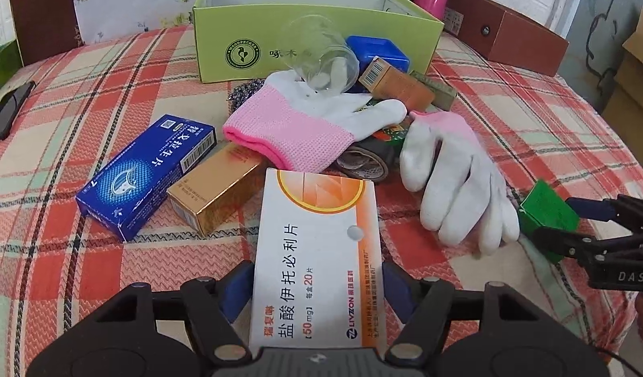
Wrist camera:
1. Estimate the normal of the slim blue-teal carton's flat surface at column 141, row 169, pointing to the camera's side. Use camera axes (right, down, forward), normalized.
[0.12, -0.69, -0.71]
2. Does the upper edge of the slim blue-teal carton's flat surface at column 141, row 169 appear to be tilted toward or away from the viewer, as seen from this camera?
away
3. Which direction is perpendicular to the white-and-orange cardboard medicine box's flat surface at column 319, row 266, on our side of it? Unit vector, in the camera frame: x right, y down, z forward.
[0.16, -0.54, -0.82]
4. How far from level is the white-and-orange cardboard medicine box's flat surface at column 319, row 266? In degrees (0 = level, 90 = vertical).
8°
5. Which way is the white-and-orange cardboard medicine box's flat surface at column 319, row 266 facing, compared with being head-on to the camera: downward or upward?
up
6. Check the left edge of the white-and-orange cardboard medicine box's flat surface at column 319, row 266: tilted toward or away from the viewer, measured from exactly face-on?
toward
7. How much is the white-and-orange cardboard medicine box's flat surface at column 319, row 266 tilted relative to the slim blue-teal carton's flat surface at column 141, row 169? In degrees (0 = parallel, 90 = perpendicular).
11°
